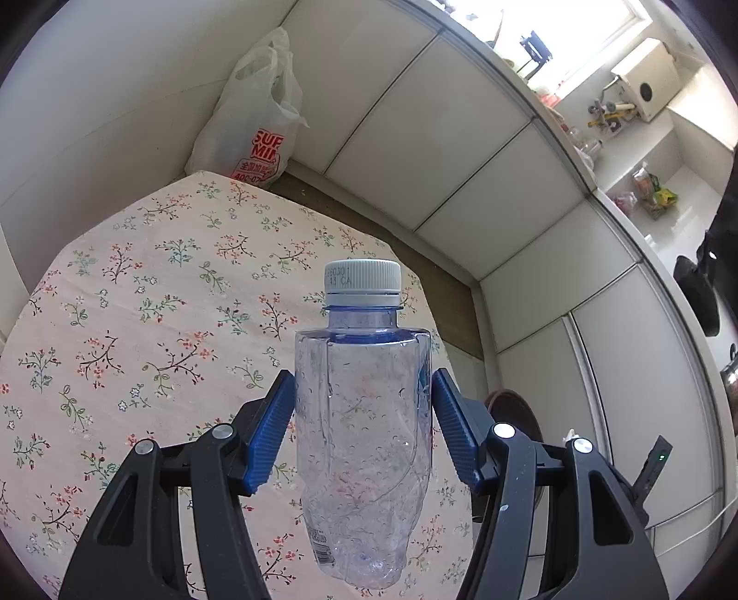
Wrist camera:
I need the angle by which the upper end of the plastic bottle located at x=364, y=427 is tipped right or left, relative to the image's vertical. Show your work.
Ends: upper x=366, y=259; lower x=360, y=589
Result: 1 degree right

